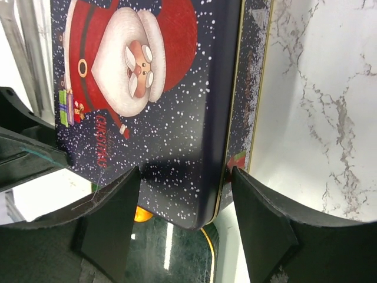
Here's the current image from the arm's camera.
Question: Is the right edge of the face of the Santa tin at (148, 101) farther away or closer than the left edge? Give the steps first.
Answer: Normal (right, down, forward): [-0.58, 0.16, -0.80]
Result: Closer.

